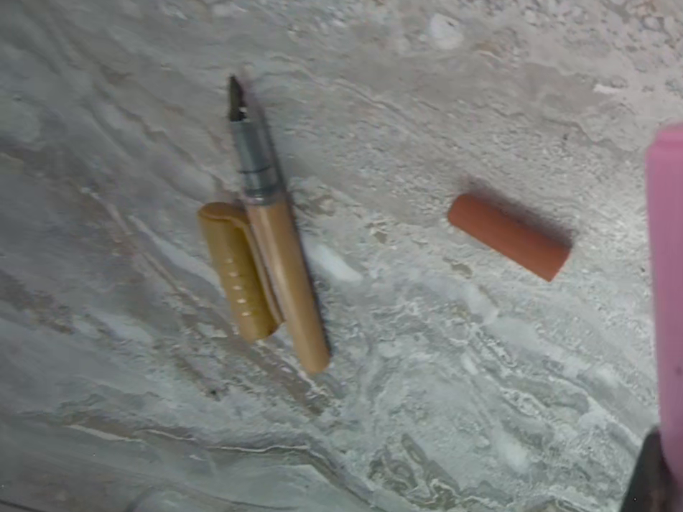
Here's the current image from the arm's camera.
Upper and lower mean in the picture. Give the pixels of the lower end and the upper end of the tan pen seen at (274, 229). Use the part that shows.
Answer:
(318, 372) and (229, 76)
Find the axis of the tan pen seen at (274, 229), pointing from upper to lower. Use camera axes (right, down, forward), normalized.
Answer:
x=0.21, y=0.85, z=0.47
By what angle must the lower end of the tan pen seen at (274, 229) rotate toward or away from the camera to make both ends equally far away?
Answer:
Turn it toward the camera by 26 degrees
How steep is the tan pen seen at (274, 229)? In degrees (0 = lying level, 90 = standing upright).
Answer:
0 degrees
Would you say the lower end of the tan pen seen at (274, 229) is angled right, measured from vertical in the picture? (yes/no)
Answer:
Yes
